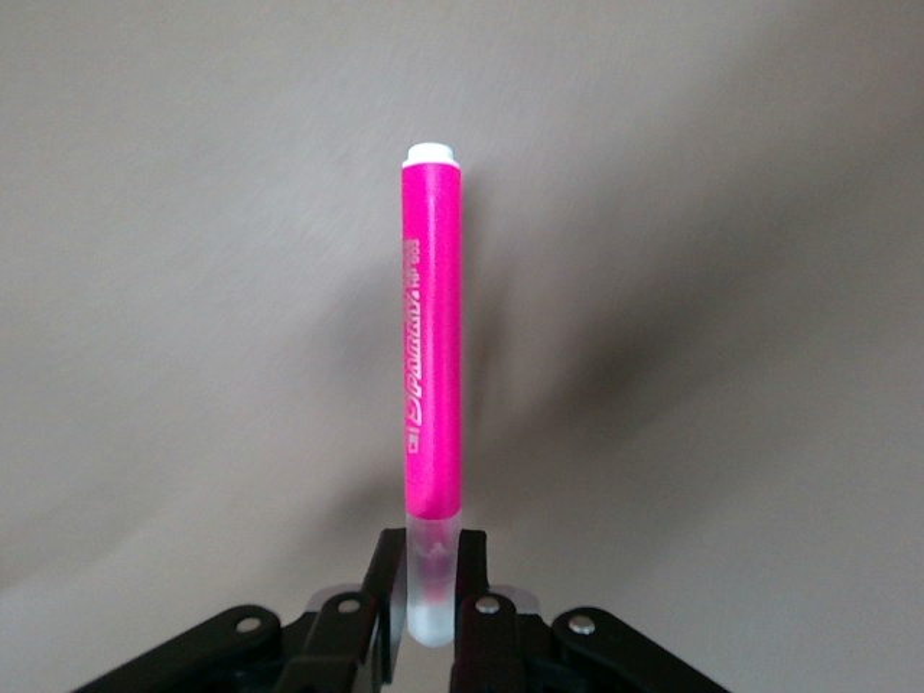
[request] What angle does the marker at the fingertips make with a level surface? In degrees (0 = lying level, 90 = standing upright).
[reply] 3°
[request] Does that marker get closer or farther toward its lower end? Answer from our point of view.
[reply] farther
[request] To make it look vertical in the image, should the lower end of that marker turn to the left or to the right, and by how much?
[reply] 0°
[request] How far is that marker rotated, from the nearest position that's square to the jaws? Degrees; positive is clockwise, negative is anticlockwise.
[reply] 1
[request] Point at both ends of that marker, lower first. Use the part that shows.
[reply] (434,646) and (430,143)
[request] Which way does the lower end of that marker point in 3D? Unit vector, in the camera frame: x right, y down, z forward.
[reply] [0.00, 0.99, 0.14]
